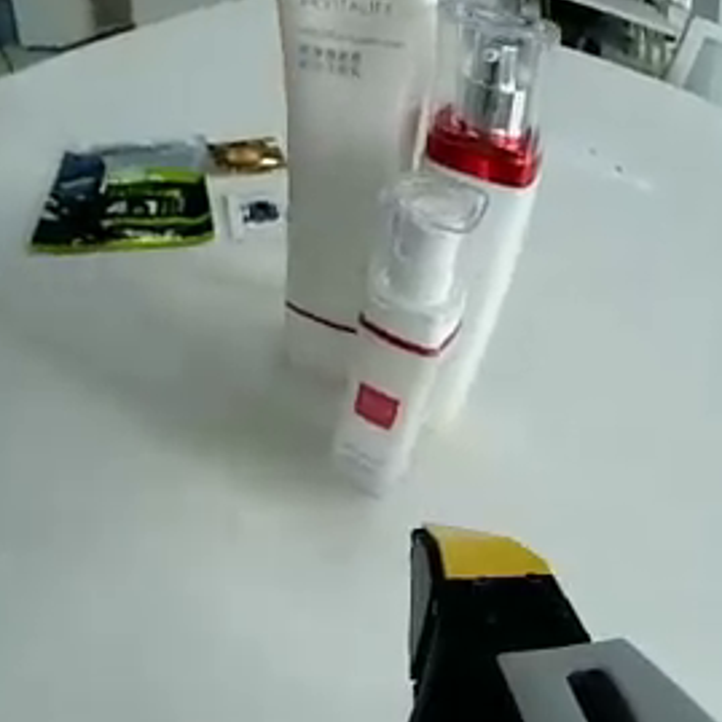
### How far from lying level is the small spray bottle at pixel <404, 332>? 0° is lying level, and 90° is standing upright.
86°

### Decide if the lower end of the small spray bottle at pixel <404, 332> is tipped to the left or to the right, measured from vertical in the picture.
Left

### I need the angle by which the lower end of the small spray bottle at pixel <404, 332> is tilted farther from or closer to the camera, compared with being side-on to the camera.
Farther by 39°

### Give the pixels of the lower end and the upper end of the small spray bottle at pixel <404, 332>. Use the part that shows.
<358, 488> and <436, 173>

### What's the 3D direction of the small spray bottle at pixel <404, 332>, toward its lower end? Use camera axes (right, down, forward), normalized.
[-0.16, 0.75, 0.64]

